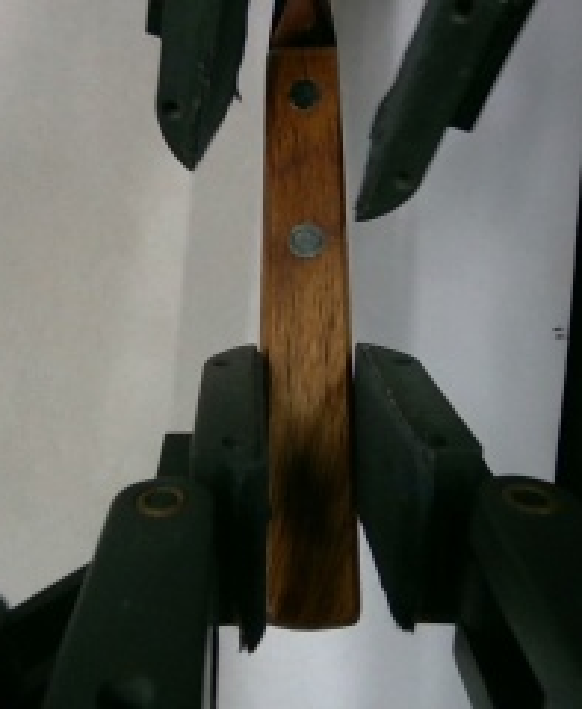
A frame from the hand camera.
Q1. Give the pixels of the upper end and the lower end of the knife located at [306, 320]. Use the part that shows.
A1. [298, 0] and [314, 628]

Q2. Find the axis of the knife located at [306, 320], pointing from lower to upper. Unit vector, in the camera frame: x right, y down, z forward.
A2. [-0.02, -0.98, 0.20]

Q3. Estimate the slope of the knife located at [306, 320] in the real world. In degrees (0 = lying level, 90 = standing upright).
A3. 9°

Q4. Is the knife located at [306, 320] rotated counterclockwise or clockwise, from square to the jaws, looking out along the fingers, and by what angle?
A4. Counterclockwise by 1°

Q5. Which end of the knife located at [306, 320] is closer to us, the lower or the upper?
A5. The lower end

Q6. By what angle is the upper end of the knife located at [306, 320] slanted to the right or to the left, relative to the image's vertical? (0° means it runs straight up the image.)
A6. To the left by 1°

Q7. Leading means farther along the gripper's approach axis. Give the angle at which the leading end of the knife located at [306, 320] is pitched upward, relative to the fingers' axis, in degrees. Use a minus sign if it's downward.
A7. 60

